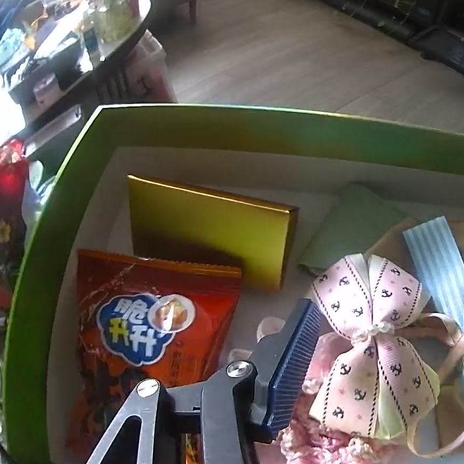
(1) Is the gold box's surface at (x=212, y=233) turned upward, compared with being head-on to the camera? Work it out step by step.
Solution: Normal (right, down, forward): [-0.33, 0.43, -0.84]
Result: no
